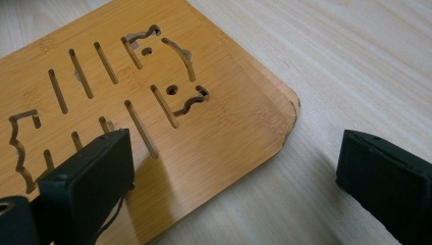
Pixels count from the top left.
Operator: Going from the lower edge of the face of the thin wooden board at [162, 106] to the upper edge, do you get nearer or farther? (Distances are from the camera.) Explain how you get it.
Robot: Normal (right, down, forward): [-0.11, -0.38, -0.92]
Result: farther
